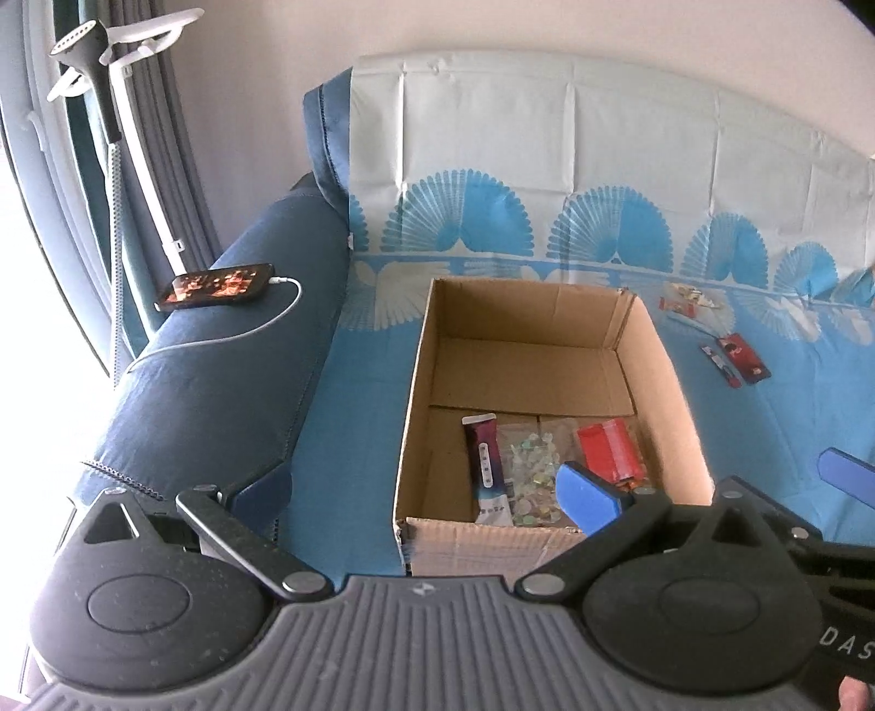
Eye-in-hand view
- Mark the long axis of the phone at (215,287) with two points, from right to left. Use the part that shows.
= (275,279) and (156,297)
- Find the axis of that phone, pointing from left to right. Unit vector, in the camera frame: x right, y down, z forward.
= x=0.99, y=-0.07, z=0.07
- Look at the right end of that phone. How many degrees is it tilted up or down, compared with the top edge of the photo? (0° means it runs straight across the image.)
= Up by 9 degrees
